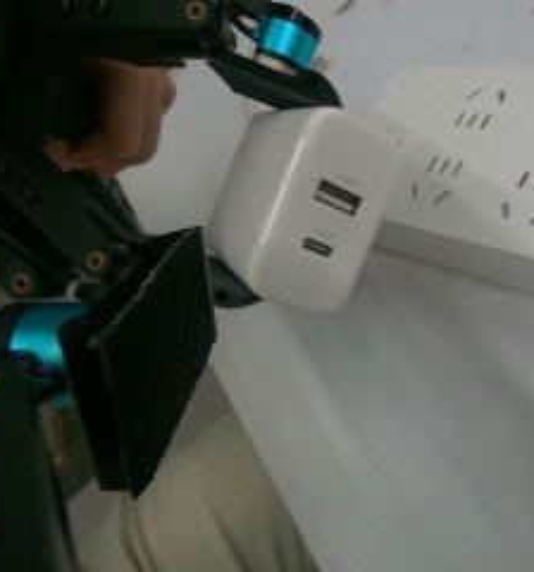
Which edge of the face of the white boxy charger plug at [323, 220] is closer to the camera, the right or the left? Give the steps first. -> Normal (right, down, forward): (0.15, 0.22, -0.96)
Result: left
